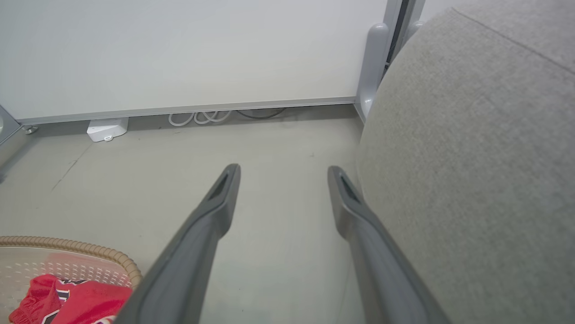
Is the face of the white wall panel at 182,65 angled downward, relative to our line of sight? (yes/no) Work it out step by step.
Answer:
Normal (right, down, forward): (0.04, 0.74, -0.67)
Result: yes
